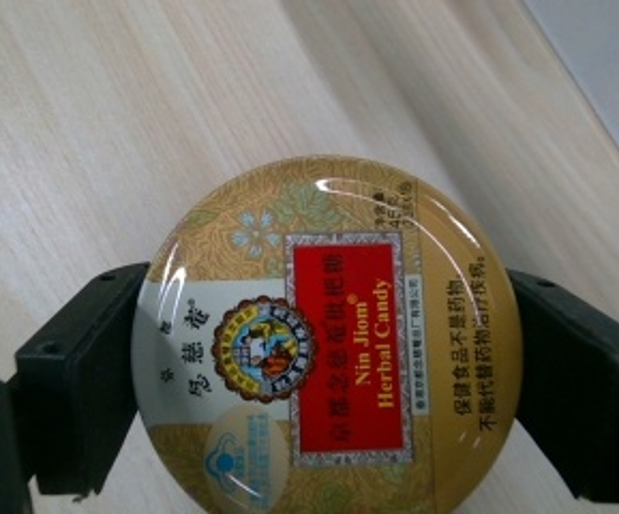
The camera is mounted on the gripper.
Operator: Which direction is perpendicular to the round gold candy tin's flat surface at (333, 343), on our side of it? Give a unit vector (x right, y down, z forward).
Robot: (0.11, -0.11, -0.99)
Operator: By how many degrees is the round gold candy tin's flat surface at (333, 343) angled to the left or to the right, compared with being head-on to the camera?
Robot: 9 degrees right
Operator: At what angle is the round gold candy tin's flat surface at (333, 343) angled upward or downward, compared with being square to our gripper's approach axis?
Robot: 23 degrees up
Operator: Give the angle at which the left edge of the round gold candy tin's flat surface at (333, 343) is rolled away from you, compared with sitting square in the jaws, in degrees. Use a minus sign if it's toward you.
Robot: -1
